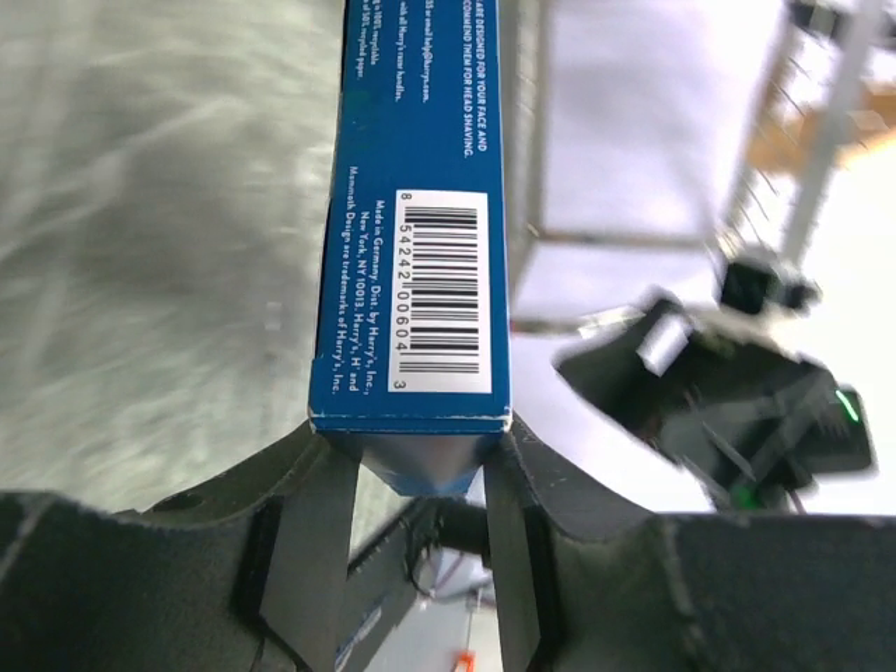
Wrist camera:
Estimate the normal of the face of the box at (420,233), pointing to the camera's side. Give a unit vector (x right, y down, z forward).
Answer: [0.02, -0.33, -0.95]
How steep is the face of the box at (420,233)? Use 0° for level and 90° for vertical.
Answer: 75 degrees.
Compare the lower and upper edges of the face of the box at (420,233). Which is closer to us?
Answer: The lower edge.
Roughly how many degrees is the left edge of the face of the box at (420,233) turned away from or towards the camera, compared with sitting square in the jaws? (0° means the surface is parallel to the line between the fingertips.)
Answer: Towards the camera by 1 degree.
